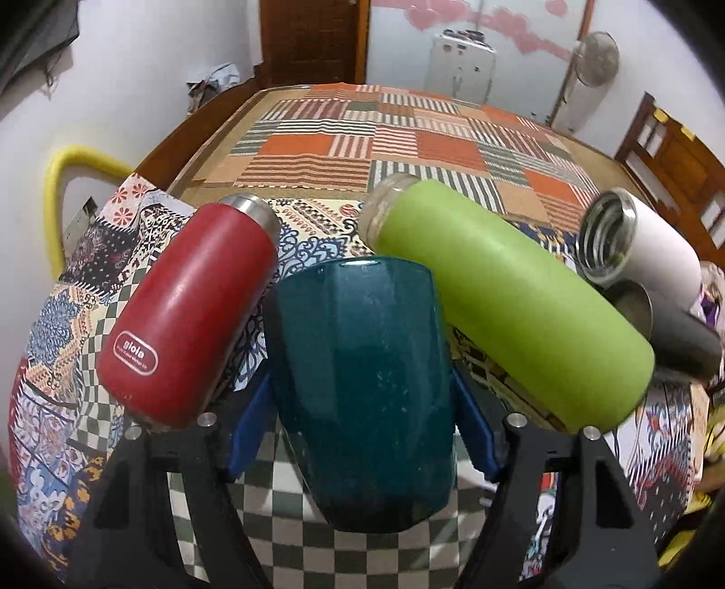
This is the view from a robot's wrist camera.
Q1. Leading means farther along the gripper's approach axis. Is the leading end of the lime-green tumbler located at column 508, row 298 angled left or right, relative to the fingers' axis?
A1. left

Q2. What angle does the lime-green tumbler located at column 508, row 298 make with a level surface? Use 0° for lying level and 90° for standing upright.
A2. 2 degrees

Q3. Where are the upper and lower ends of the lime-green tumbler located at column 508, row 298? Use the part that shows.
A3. column 378, row 184 and column 615, row 428

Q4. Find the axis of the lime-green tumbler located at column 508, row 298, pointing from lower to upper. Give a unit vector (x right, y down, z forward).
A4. (-0.63, -0.69, 0.35)

